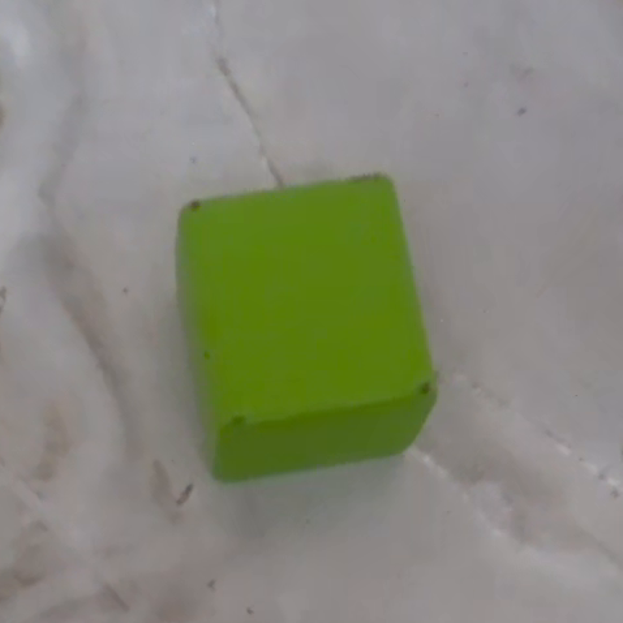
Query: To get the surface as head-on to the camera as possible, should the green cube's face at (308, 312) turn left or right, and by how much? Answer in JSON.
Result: {"turn": "left", "degrees": 10}
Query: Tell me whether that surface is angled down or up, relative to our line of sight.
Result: up
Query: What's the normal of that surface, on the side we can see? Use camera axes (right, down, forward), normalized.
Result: [0.14, -0.53, -0.84]
